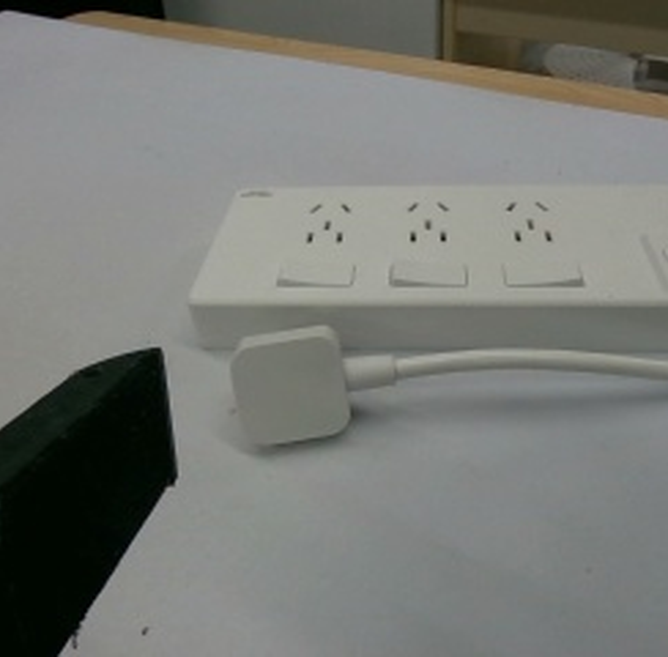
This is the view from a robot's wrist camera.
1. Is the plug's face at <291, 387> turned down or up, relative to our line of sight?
down
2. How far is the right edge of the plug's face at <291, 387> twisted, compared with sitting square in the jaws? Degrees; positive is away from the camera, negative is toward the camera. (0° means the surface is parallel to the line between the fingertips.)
4
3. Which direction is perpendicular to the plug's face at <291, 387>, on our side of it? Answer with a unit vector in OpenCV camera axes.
[-0.02, 0.31, -0.95]
